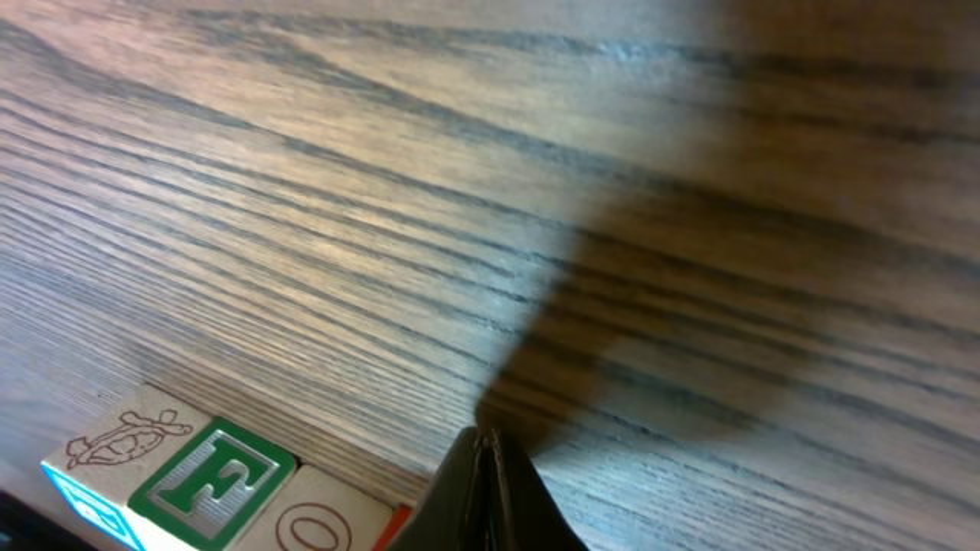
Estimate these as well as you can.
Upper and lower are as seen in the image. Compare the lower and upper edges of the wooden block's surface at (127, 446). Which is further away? The upper edge
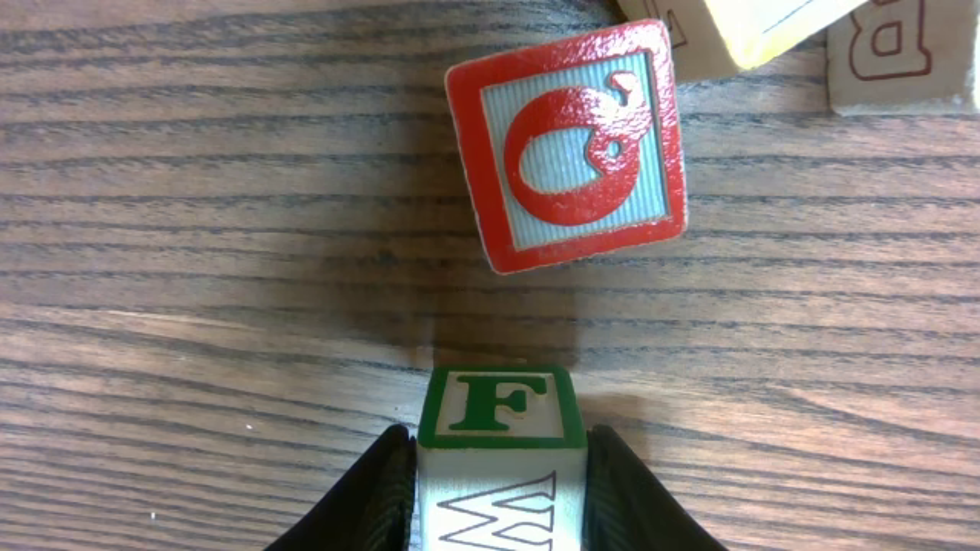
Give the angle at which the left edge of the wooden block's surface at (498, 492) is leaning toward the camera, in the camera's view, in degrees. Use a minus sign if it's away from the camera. 1
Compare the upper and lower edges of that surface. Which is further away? The lower edge
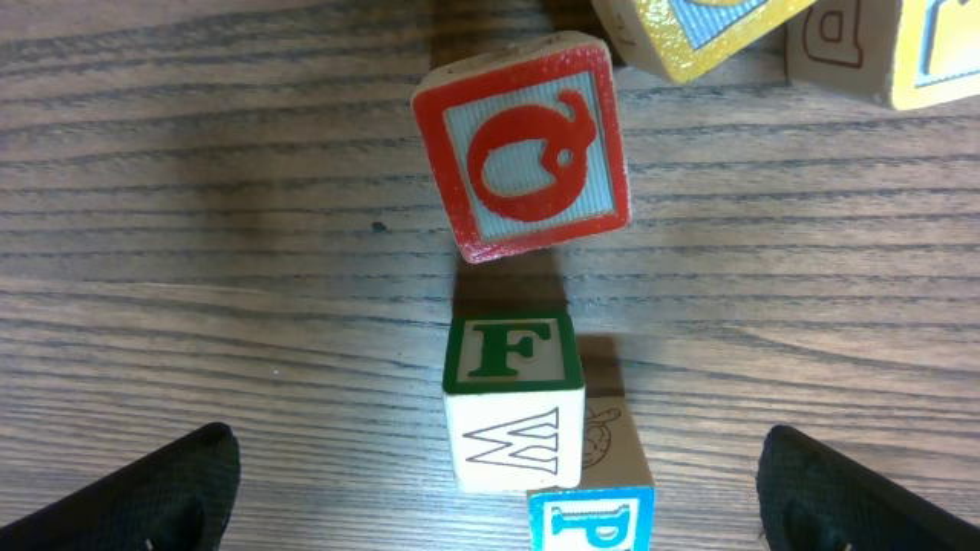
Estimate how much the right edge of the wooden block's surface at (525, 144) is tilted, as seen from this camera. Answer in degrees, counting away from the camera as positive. 4
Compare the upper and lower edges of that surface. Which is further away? The lower edge
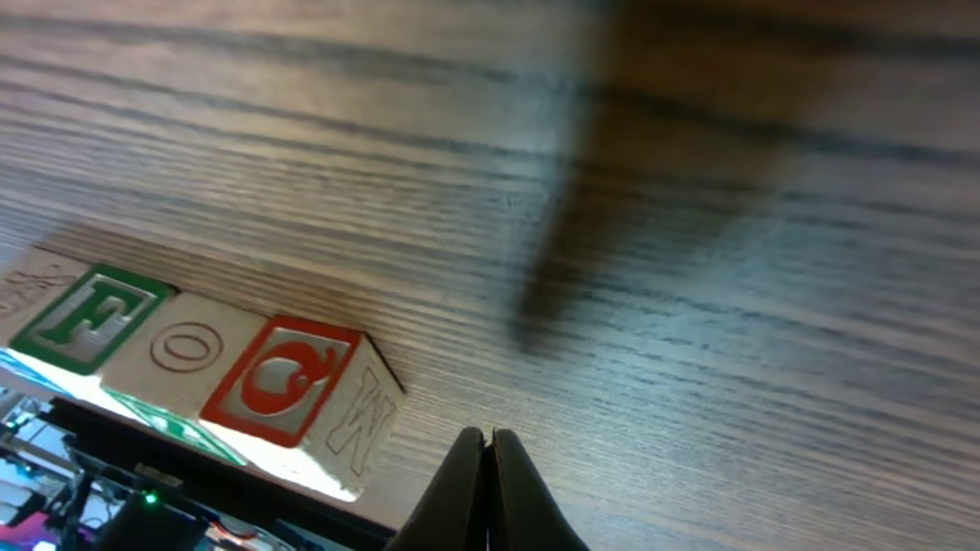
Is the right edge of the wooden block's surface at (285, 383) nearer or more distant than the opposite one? Nearer
